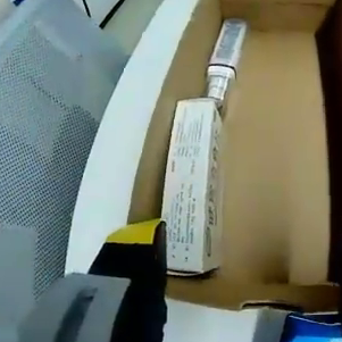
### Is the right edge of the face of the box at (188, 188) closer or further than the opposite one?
closer

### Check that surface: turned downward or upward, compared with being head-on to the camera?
upward

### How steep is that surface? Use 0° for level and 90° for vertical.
2°

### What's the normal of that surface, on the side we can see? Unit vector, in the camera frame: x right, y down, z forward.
(-0.30, -0.31, -0.90)

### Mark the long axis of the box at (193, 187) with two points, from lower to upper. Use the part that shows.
(192, 274) and (198, 98)

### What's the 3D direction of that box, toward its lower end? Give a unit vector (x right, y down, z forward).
(-0.09, 0.96, -0.26)

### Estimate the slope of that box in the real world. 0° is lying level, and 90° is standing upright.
3°

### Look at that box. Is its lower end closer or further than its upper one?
closer

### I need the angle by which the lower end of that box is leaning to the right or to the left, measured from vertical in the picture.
2° to the left

